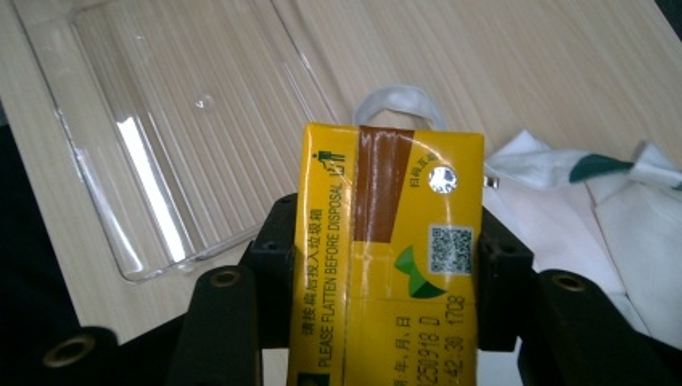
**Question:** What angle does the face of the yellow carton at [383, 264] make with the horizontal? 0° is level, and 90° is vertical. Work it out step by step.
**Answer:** Normal (right, down, forward): [-0.02, -0.08, -1.00]
Up: [0.07, -0.17, -0.98]
Result: 7 degrees

